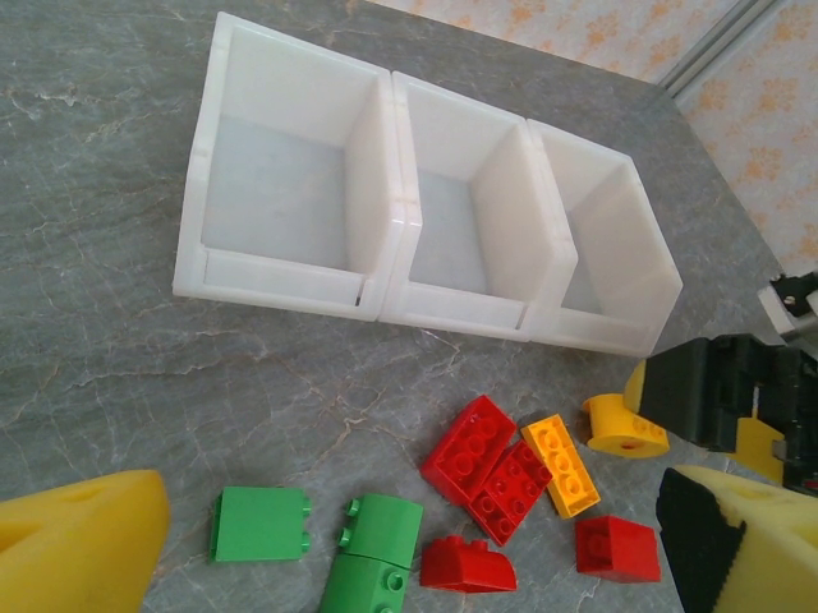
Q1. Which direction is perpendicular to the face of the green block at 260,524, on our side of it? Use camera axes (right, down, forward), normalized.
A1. [0.40, -0.45, -0.80]

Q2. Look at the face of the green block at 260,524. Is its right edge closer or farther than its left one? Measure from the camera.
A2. Farther

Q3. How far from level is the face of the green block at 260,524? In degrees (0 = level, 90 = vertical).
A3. 2°

